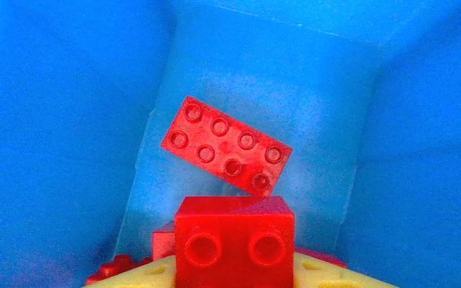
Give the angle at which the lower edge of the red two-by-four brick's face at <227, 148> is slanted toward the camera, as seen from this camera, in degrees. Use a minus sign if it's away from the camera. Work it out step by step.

Normal (right, down, forward): [-0.04, -0.09, -1.00]
Result: 4

